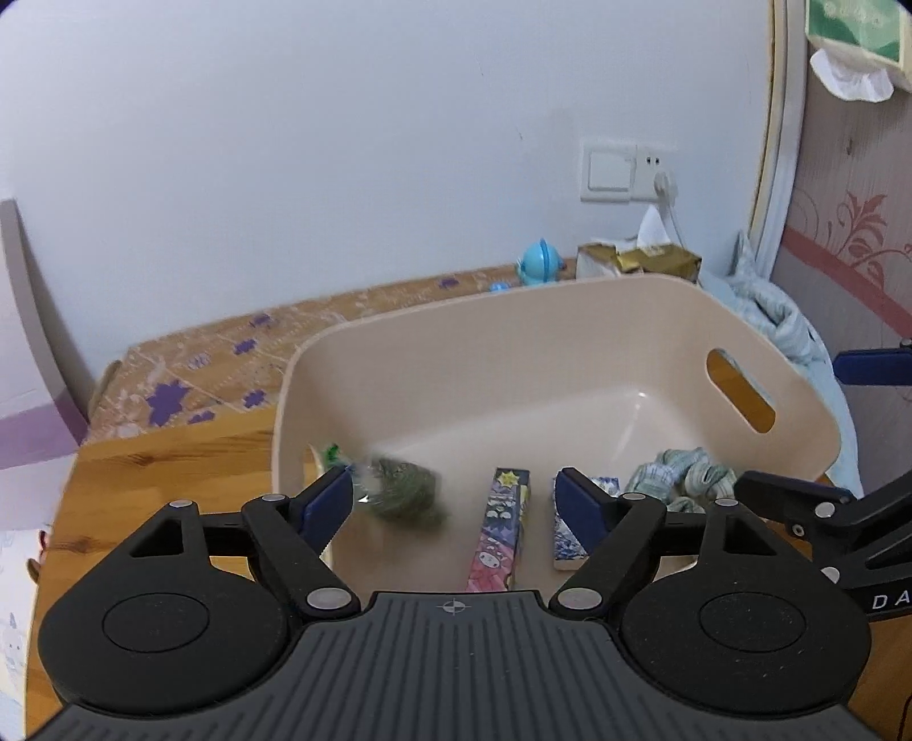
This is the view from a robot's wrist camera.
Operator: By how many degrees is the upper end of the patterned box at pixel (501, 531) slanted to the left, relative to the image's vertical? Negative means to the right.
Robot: -10
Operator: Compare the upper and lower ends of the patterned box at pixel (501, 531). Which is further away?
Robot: The upper end
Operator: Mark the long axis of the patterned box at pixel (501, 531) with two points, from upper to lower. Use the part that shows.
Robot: (512, 468) and (489, 595)
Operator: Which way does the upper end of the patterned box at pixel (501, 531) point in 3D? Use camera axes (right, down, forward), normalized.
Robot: x=0.21, y=-0.64, z=0.74
